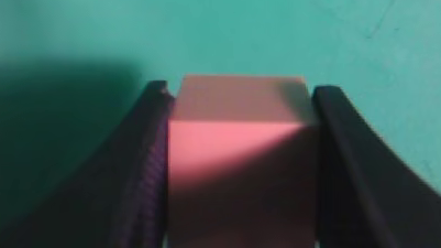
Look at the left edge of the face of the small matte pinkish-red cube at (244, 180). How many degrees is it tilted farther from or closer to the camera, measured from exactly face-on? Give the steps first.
Normal (right, down, forward): [-0.05, 0.41, -0.91]
Result: 0 degrees
